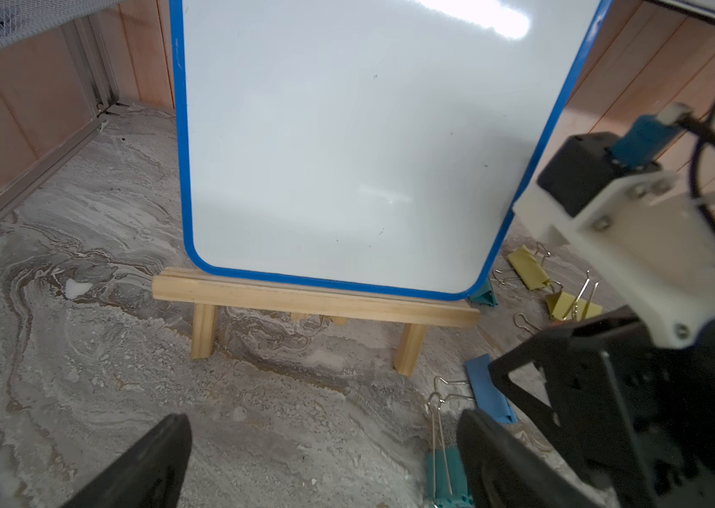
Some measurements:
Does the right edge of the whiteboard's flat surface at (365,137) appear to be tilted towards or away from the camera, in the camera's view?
away
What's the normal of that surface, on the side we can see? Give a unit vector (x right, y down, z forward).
x=0.20, y=0.43, z=-0.88
